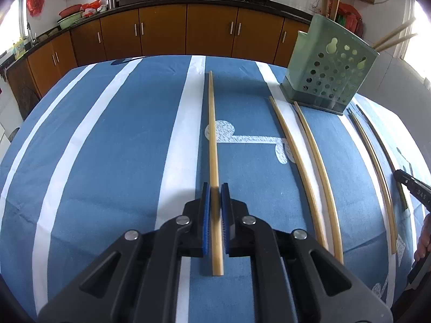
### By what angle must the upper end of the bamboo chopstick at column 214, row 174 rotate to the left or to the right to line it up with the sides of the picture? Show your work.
Ends: upper column 210, row 71; lower column 218, row 275
Result: Turn it to the right by 2 deg

